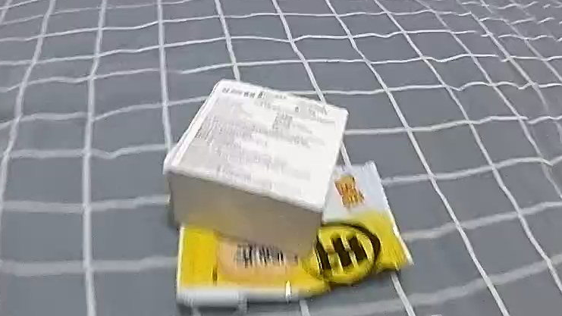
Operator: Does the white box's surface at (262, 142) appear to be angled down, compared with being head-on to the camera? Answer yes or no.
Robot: No.
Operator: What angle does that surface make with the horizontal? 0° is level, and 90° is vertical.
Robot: 1°.
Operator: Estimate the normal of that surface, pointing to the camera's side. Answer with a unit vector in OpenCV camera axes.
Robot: x=0.12, y=-0.69, z=-0.72
